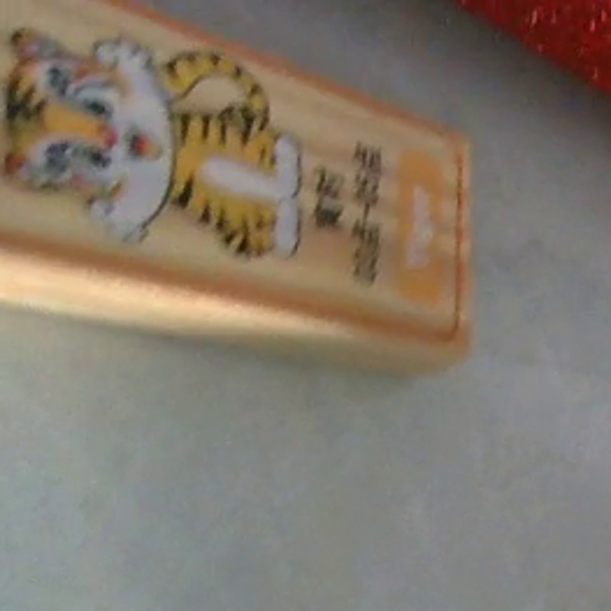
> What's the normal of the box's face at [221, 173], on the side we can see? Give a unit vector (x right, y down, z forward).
(0.37, -0.25, -0.89)
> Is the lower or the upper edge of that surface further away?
Upper.
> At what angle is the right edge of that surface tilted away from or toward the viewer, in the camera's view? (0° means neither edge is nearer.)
Away by 20 deg.
